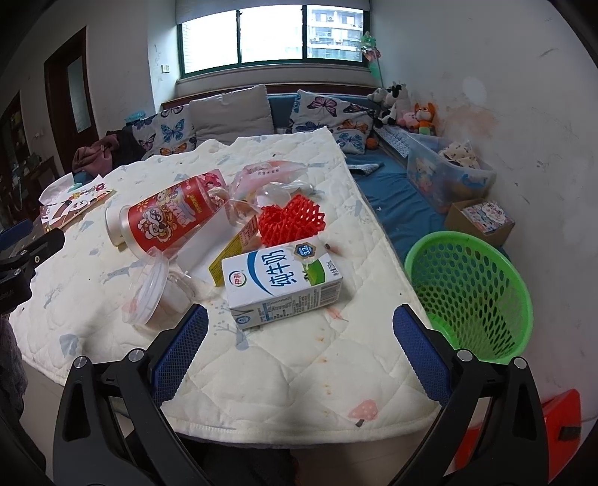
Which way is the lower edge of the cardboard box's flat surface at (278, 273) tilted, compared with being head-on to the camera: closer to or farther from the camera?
closer
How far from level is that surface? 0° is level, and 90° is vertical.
1°
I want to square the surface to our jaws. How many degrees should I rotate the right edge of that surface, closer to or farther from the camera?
turn it farther from the camera by 1°
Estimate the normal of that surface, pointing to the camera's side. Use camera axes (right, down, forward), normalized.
(-0.02, -0.74, -0.68)
